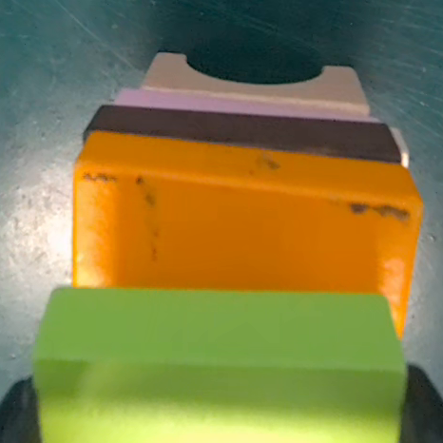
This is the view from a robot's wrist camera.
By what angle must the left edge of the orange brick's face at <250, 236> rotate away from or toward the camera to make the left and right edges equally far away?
Turn it 2 deg toward the camera
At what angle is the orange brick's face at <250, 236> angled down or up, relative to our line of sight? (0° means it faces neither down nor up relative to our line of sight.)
31 deg down
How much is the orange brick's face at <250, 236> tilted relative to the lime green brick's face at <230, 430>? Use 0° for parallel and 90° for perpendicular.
3 deg
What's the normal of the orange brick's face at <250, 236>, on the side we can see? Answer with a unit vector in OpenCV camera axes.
(-0.07, 0.49, -0.87)
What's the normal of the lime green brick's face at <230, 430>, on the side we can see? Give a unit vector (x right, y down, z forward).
(-0.01, 0.50, -0.87)
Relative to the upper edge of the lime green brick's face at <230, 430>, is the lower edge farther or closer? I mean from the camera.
Farther
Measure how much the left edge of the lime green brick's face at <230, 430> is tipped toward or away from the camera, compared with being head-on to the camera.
0 deg
